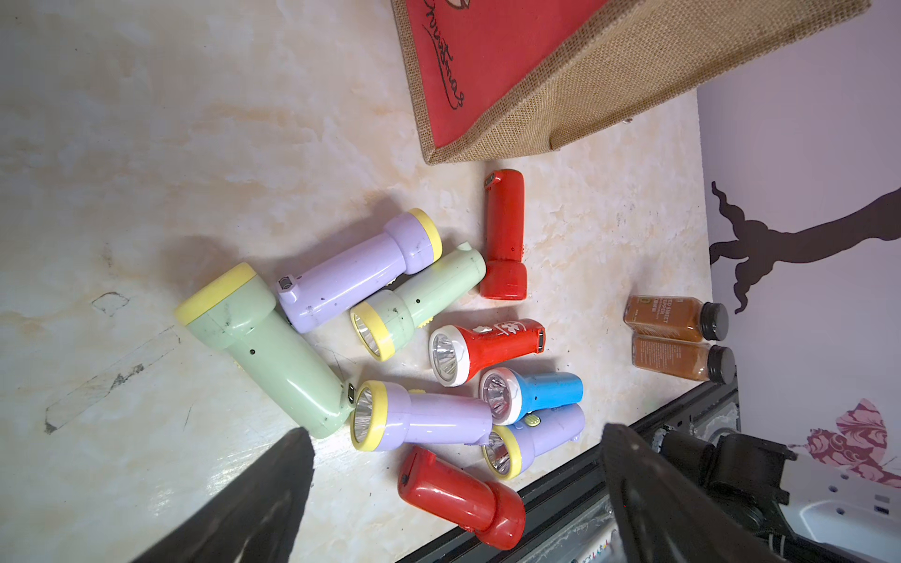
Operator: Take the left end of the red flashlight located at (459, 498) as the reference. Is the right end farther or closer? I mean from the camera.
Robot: farther
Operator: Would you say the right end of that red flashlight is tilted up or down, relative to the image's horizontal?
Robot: down
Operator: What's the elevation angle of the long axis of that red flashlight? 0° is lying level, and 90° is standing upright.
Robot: 4°
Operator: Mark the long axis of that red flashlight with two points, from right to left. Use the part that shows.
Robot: (523, 529) and (401, 469)
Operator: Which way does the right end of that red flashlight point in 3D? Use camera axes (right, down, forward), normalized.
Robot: (0.75, 0.56, 0.35)
